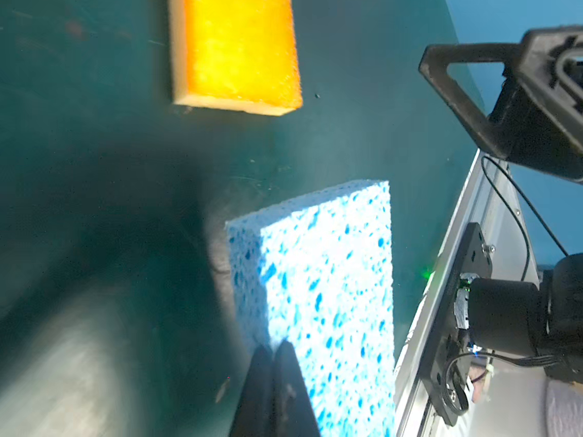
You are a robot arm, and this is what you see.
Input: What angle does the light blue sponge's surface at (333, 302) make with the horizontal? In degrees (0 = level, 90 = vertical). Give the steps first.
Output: Normal (right, down, forward): x=0.68, y=0.10, z=-0.73
Up: x=0.72, y=-0.01, z=-0.69
Result: 7 degrees.
